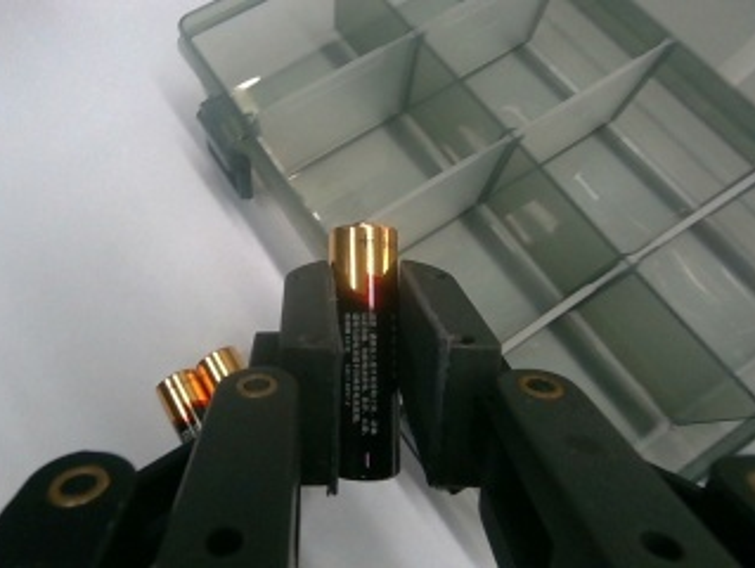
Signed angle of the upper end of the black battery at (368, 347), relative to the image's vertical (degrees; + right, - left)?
-1
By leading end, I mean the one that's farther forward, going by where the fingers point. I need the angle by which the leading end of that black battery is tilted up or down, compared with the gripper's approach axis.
Up by 64 deg.
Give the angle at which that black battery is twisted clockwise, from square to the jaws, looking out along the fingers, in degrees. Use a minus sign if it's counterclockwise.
0
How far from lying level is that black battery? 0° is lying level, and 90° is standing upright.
10 deg.
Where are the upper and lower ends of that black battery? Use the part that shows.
(366, 223) and (370, 479)
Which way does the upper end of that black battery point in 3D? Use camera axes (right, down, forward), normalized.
[-0.02, -0.99, 0.14]
